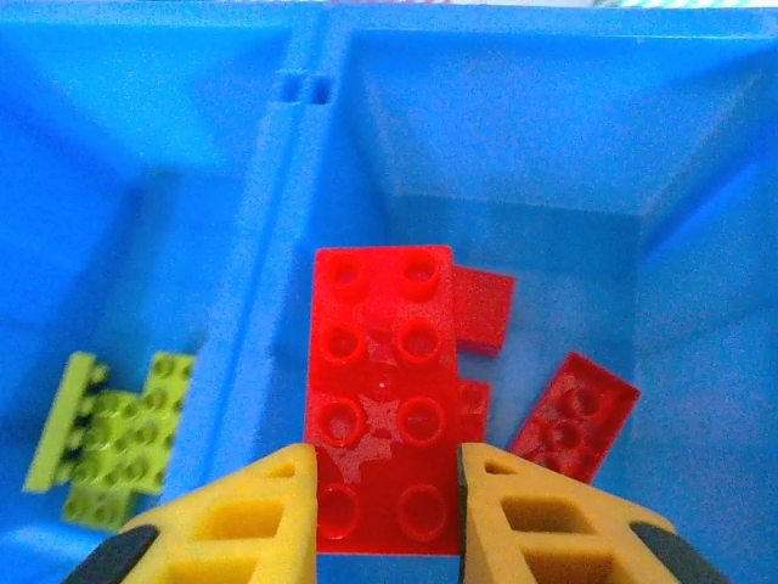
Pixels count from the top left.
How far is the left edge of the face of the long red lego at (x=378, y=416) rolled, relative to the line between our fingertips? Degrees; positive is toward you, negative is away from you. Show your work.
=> Normal (right, down, forward): [-0.11, -0.31, -0.95]
Line between the fingertips: [1.00, -0.01, 0.00]
Result: -6
